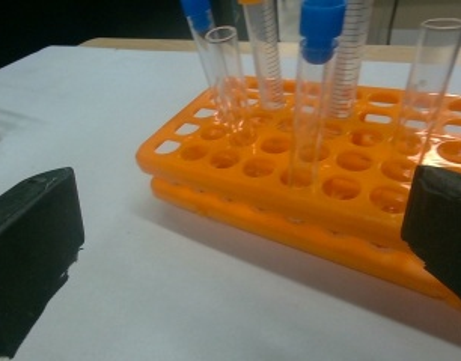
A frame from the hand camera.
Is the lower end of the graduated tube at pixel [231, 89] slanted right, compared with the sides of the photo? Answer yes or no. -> yes
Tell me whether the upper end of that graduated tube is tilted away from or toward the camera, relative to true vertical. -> toward the camera
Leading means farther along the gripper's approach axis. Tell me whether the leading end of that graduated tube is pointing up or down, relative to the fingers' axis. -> down
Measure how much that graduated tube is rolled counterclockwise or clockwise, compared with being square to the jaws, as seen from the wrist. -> 16° counterclockwise
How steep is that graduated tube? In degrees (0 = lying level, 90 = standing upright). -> 78°
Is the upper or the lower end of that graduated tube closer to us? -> the upper end
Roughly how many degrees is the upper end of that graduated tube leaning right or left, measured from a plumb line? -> 3° left
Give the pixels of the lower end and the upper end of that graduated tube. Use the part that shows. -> [244, 145] and [217, 27]
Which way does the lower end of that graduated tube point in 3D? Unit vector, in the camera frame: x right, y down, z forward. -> x=0.18, y=0.60, z=0.78
